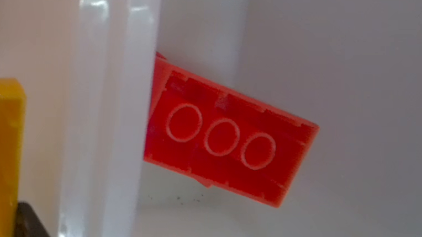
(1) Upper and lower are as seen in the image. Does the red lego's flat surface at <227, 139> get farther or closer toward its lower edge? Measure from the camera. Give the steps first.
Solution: Normal (right, down, forward): x=0.63, y=0.35, z=-0.70
Result: farther
